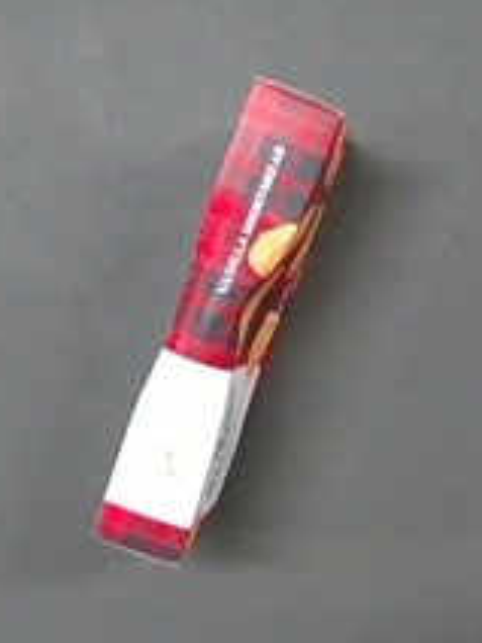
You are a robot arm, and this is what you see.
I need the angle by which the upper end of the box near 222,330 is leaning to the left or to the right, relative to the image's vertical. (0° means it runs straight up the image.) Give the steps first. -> Ends: upper 305,95; lower 144,555
Result: 19 degrees to the right
